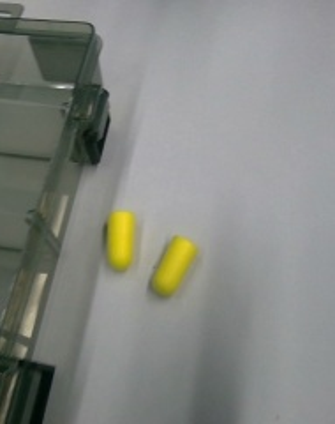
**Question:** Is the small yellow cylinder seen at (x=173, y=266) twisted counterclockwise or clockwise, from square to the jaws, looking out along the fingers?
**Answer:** clockwise

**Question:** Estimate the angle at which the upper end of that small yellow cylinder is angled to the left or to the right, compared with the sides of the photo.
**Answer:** to the right by 28 deg

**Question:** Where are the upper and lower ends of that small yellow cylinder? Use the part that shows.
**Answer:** (x=187, y=239) and (x=159, y=293)

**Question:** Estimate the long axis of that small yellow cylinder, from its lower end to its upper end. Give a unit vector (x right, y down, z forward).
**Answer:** [0.47, -0.86, 0.22]

